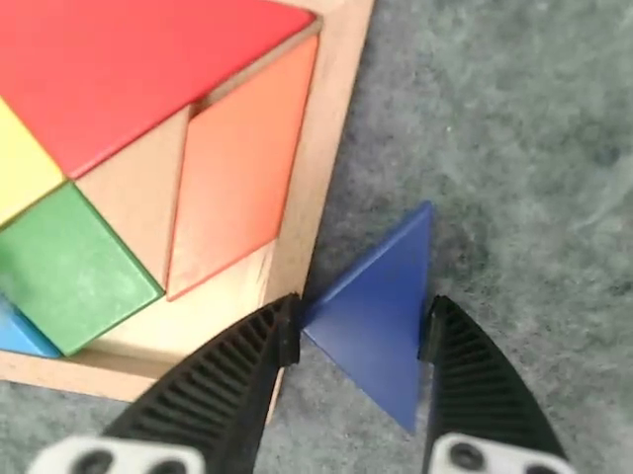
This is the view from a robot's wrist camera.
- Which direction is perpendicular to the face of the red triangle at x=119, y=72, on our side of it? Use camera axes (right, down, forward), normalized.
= [-0.07, 0.30, -0.95]
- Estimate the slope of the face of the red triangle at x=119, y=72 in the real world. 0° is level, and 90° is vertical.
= 2°
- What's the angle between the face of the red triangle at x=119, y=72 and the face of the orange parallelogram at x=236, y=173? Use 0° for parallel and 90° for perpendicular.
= 1°
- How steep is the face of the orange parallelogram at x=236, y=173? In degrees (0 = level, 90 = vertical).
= 2°
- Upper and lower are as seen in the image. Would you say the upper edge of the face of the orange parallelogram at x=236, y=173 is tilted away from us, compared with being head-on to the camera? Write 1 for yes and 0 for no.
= 0
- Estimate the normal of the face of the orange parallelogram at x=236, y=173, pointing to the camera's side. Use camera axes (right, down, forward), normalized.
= [-0.07, 0.32, -0.95]
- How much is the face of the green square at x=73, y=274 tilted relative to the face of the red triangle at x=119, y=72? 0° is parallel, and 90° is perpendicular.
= 1°
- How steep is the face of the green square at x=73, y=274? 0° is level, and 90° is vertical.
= 2°
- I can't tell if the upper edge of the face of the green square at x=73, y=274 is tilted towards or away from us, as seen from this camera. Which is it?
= towards
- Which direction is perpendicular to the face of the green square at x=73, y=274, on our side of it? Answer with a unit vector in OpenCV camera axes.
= [-0.06, 0.31, -0.95]
